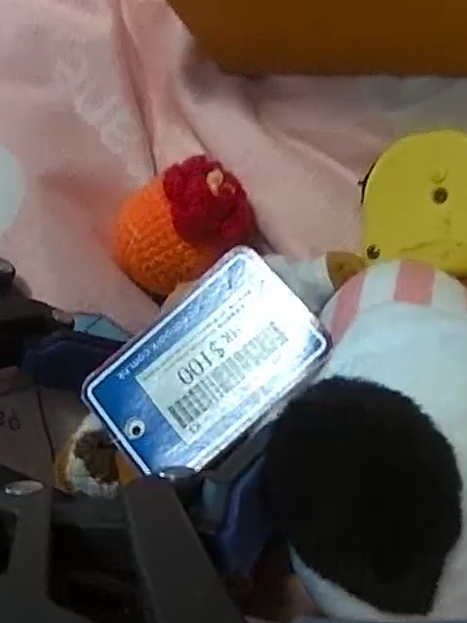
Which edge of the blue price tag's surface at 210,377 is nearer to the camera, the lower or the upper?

Lower

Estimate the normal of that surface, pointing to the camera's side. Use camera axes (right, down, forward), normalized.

[-0.19, -0.36, -0.91]

